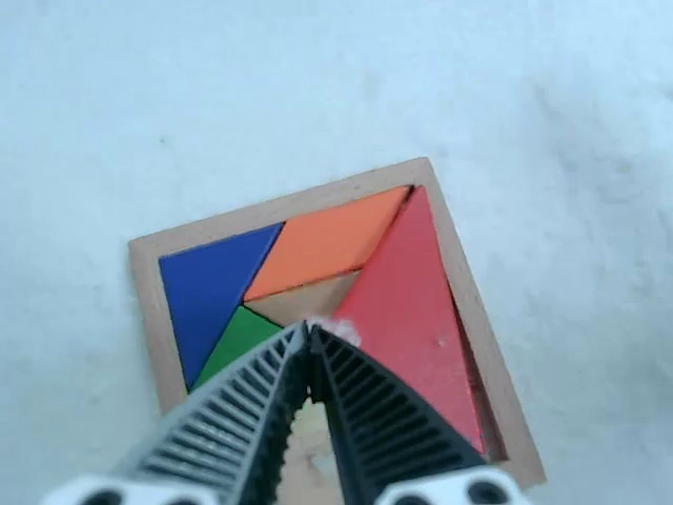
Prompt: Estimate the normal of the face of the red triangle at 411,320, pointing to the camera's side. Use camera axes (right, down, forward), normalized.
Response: (0.05, -0.18, -0.98)

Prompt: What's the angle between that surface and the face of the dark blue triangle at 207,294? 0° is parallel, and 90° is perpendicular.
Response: 2°

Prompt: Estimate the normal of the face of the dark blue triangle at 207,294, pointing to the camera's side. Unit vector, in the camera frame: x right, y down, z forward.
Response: (0.02, -0.18, -0.98)

